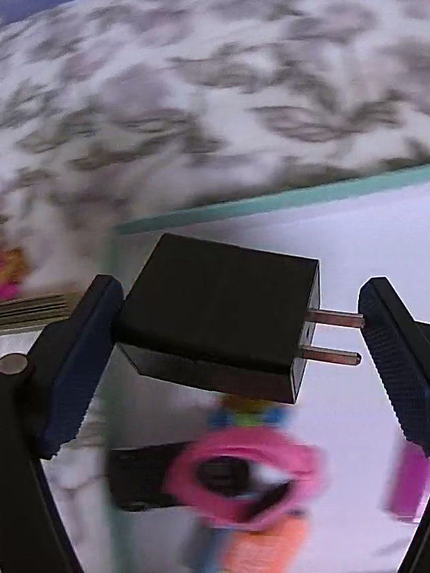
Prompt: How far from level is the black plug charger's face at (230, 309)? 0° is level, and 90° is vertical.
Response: 20°

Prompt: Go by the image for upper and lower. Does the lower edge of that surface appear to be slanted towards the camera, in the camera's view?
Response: yes

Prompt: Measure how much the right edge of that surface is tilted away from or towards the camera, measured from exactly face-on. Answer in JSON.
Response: {"direction": "towards", "degrees": 4}

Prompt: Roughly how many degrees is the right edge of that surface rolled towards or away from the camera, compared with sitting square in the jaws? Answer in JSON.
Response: {"direction": "towards", "degrees": 3}

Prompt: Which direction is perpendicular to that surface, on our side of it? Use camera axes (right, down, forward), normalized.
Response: (-0.09, -0.49, -0.87)

